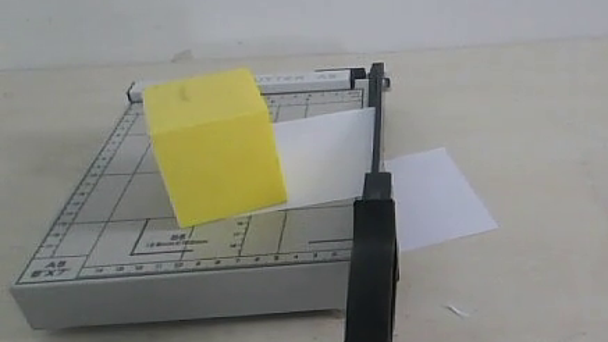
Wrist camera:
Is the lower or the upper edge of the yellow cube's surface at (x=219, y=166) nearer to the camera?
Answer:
the upper edge
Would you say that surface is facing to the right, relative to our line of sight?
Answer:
yes
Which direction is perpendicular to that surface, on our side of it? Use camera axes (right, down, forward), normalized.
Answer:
x=0.22, y=0.48, z=-0.85
